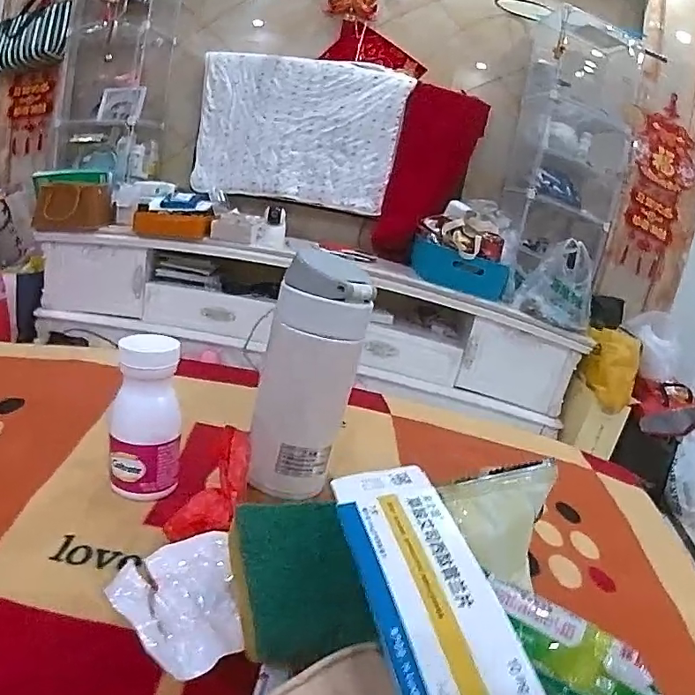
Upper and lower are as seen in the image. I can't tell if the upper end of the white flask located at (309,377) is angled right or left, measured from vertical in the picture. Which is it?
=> Right.
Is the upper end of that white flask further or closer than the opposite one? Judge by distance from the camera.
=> Closer.
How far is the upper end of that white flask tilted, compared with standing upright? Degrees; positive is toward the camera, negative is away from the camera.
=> -2
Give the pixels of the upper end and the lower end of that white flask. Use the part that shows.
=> (336,251) and (280,503)
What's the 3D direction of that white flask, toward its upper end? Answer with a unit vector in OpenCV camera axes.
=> (0.24, -0.94, -0.25)
